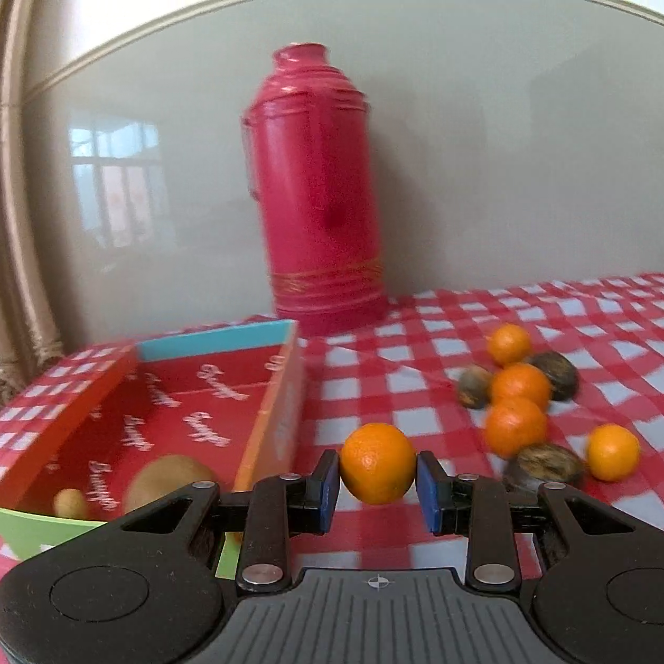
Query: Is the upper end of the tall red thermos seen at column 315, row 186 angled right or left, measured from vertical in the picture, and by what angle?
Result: 8° left.
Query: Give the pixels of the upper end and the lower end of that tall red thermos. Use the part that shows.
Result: column 297, row 43 and column 337, row 333
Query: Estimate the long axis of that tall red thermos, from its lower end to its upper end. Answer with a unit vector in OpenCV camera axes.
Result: x=-0.16, y=-0.93, z=-0.34
